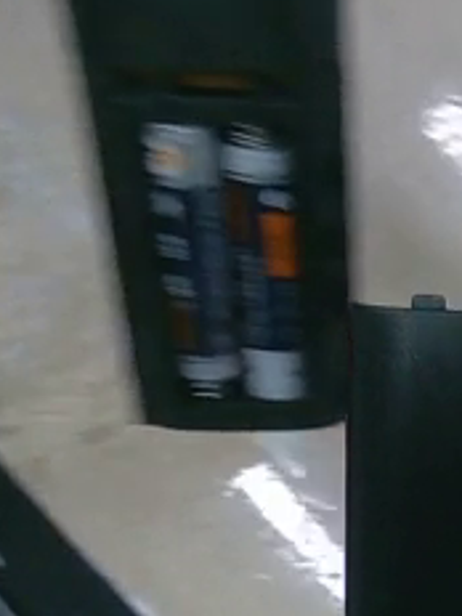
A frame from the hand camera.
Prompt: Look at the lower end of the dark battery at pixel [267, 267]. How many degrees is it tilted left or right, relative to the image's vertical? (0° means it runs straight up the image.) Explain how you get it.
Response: Ends: lower [280, 400]; upper [254, 125]
Result: right by 5°

